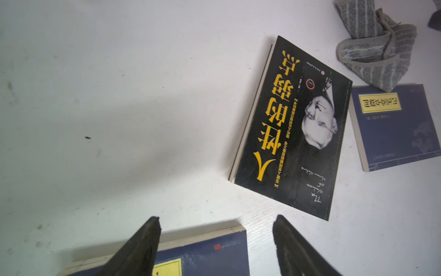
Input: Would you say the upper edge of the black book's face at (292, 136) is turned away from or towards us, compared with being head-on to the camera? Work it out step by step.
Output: Normal (right, down, forward): x=0.27, y=-0.13, z=-0.95
Result: away from us
